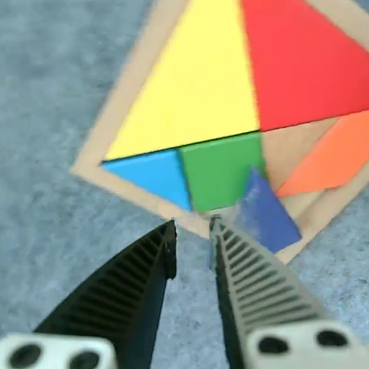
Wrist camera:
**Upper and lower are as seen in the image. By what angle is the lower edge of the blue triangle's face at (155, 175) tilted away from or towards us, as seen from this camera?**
31 deg away.

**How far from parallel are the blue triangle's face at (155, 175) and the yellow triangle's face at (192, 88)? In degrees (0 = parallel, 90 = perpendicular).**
2 deg.

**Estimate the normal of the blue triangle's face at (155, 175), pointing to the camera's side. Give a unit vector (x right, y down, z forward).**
(0.00, 0.54, -0.84)

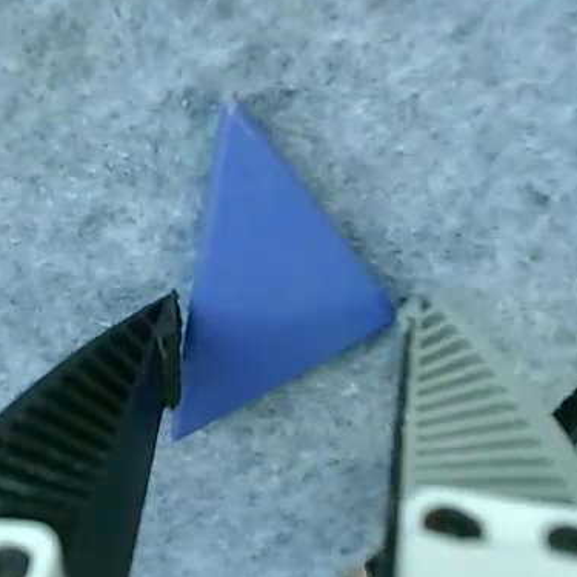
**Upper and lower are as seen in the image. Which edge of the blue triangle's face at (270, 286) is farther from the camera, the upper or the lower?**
Lower.

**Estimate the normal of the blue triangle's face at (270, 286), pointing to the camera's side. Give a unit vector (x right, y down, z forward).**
(0.08, 0.52, -0.85)

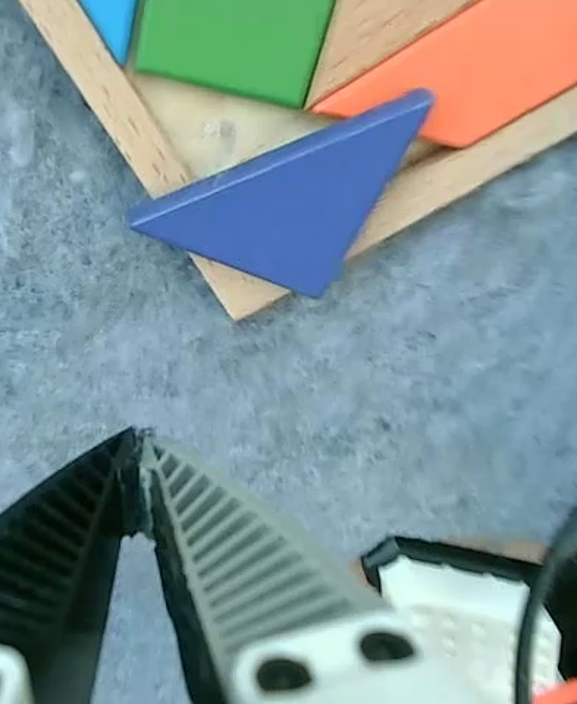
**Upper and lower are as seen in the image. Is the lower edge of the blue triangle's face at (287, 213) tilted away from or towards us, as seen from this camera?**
Away.

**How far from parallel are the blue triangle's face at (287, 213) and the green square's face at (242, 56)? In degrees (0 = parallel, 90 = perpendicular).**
10 deg.

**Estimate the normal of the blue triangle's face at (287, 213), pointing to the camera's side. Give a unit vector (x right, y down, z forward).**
(0.12, 0.62, -0.78)

